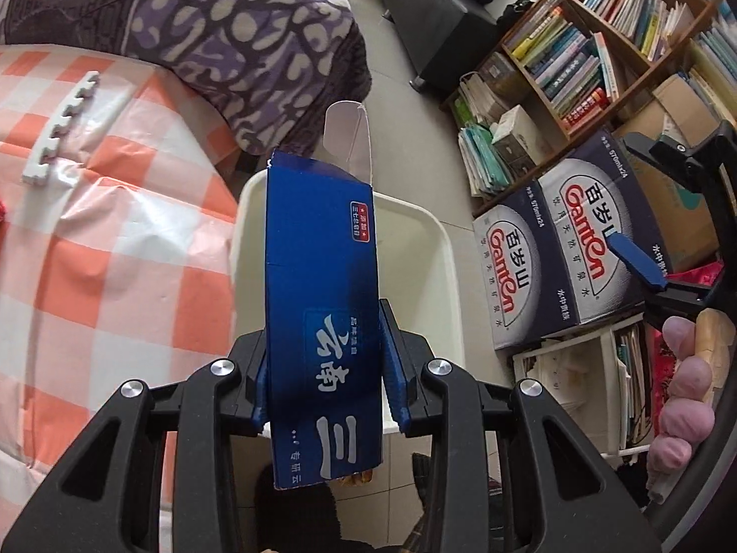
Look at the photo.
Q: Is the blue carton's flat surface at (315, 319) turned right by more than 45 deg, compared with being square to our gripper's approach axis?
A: No
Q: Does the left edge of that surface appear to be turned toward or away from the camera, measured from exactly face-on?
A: Toward the camera
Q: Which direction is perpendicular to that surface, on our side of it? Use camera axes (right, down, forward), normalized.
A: [0.53, -0.14, -0.84]
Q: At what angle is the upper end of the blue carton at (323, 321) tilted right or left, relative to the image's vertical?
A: 2 deg left
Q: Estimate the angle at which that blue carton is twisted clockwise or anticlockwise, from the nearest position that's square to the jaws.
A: 2 deg anticlockwise
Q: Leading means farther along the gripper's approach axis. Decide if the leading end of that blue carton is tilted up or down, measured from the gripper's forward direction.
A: Up
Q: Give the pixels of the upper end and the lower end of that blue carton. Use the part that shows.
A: (319, 150) and (329, 489)
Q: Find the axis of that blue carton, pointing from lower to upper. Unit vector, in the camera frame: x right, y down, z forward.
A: [-0.05, -0.99, 0.12]
